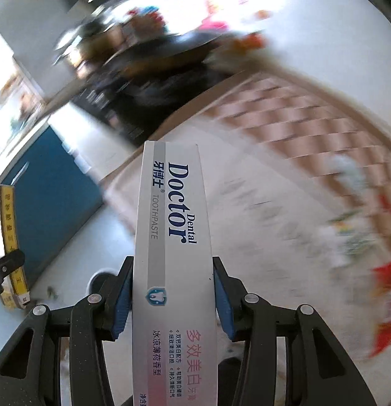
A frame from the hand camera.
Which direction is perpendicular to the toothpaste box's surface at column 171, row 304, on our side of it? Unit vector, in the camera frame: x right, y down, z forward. x=0.29, y=-0.56, z=-0.77
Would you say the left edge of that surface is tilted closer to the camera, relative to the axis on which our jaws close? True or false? True
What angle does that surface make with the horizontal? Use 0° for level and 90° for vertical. 25°
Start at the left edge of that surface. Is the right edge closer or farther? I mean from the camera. Farther
